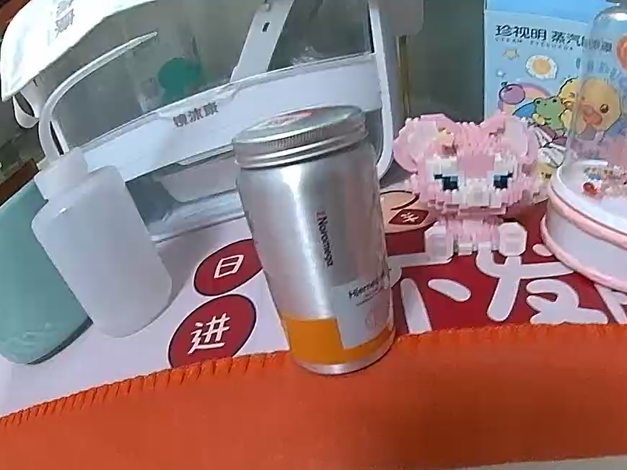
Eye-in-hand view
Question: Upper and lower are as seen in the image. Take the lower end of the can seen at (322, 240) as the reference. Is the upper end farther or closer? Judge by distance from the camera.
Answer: closer

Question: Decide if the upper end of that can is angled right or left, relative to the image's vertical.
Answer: left

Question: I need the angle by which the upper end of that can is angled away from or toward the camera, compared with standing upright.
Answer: 7° away

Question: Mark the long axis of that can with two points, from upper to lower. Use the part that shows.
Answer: (302, 109) and (346, 373)

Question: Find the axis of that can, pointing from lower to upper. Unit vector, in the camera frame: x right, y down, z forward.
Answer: x=-0.18, y=-0.91, z=-0.38

